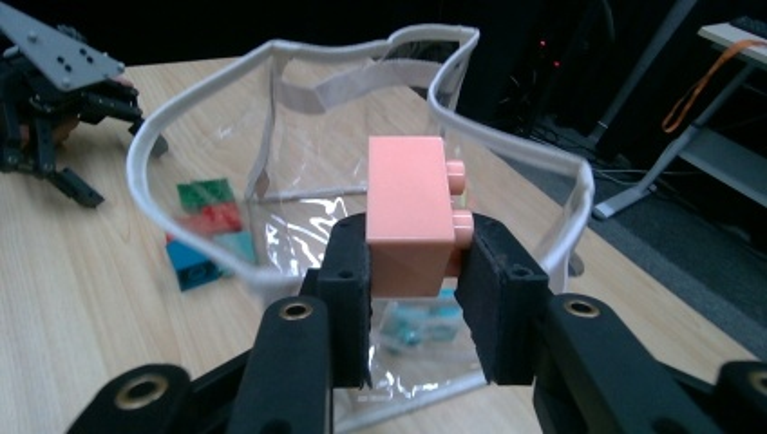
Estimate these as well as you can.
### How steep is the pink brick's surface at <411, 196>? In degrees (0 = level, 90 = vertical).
20°.

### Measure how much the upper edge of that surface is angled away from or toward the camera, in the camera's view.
Away by 34°.

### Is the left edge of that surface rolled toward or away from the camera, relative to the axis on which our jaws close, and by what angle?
Away by 1°.

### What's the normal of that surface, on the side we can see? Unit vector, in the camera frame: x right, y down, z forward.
[-0.01, -0.51, -0.86]

